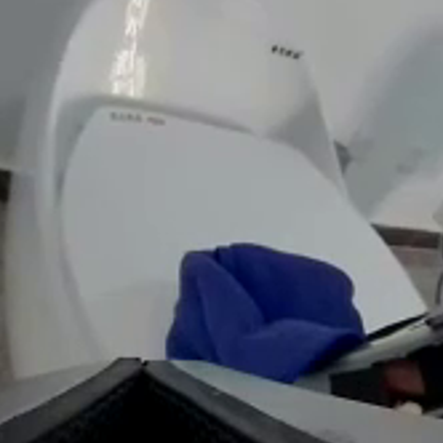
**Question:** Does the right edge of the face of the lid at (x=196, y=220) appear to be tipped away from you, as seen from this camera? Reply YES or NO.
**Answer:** YES

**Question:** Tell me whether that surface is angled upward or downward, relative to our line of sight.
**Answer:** Up

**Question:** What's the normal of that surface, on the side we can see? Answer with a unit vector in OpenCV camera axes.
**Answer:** x=0.46, y=-0.65, z=-0.61

